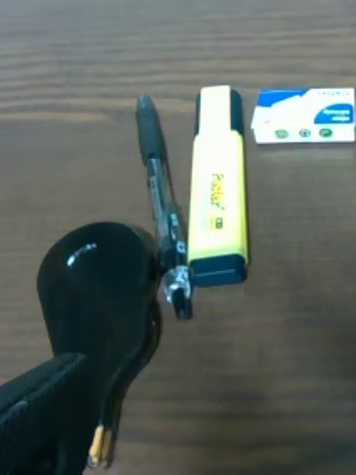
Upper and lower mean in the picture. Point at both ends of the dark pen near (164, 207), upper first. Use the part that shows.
(144, 94) and (184, 319)

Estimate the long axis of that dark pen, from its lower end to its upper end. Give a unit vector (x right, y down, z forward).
x=-0.15, y=-0.77, z=0.62

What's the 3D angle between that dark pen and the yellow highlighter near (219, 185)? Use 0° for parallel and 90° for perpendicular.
12°

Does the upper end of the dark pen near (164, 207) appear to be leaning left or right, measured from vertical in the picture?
left

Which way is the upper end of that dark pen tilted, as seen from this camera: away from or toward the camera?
away from the camera

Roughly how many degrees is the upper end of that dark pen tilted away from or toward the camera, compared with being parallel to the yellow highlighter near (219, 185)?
5° away from the camera

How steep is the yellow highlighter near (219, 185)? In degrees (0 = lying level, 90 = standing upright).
1°

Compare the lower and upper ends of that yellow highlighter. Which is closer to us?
the lower end

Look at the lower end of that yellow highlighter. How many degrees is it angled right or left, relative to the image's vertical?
1° left

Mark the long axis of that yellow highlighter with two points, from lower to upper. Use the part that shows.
(218, 284) and (220, 85)

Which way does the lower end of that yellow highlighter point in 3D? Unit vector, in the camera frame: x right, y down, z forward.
x=-0.04, y=0.84, z=-0.55

